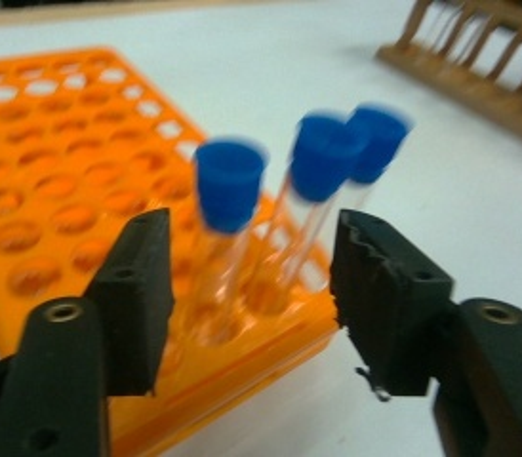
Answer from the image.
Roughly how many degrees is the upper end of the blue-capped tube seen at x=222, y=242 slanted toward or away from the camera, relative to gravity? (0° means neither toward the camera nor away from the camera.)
1 deg toward
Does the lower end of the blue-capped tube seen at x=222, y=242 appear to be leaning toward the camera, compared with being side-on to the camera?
nope
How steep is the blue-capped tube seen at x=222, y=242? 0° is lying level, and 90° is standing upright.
87 deg
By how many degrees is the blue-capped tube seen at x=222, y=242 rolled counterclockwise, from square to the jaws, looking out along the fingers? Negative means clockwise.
-5
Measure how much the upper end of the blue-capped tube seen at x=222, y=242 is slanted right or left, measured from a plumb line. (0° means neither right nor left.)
3 deg left
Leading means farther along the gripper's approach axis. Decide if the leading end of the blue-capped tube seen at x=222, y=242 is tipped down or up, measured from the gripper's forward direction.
down
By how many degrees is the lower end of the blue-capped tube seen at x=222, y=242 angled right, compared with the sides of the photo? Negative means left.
-7
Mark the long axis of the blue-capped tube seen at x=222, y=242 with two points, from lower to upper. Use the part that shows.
x=209, y=345 and x=235, y=141
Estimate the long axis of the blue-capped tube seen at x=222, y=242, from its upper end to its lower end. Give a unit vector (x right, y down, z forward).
x=-0.15, y=0.69, z=0.71
